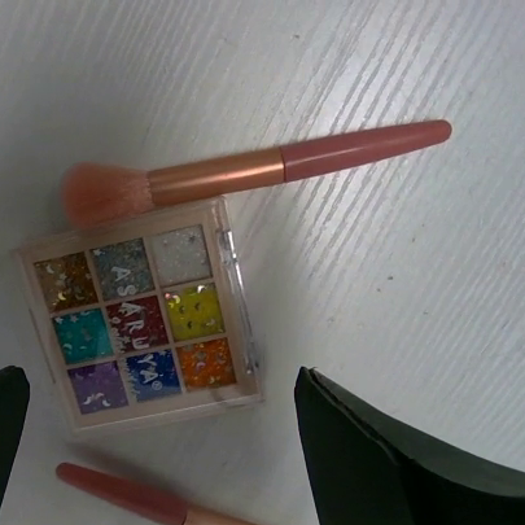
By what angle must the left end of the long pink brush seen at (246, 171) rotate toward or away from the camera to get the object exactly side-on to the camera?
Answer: turn it away from the camera by 7 degrees
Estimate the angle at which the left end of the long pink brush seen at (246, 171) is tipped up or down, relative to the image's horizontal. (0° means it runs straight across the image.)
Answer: down by 11 degrees
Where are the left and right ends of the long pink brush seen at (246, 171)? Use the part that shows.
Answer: (65, 207) and (450, 131)
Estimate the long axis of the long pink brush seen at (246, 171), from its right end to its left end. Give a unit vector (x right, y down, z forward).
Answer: [-0.98, 0.18, -0.11]
